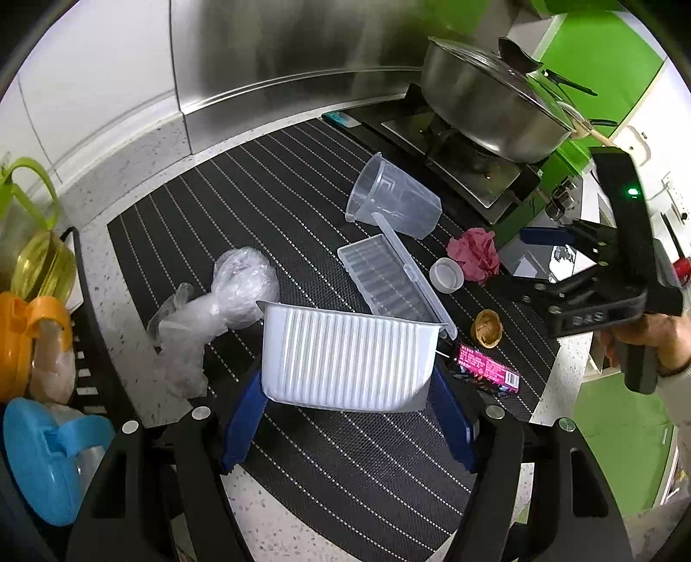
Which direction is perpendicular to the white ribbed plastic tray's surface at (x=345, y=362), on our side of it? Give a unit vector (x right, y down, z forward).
x=0.08, y=-0.22, z=-0.97
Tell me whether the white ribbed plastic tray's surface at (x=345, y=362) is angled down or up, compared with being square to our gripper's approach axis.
Up
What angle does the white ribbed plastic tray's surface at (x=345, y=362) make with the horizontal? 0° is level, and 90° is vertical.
15°
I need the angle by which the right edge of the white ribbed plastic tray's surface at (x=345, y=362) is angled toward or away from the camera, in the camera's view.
Away from the camera by 5°
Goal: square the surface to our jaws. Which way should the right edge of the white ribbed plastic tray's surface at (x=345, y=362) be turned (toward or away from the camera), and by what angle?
Turn it toward the camera by 4°
